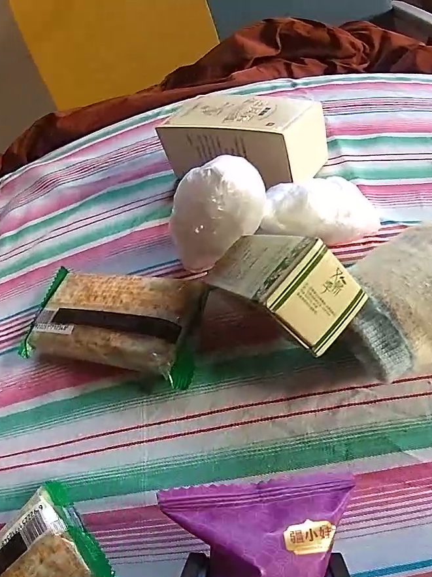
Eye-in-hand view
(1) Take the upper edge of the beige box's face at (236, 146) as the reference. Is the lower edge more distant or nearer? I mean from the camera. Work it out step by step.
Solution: Normal (right, down, forward): x=-0.52, y=0.72, z=-0.45
Result: More distant.
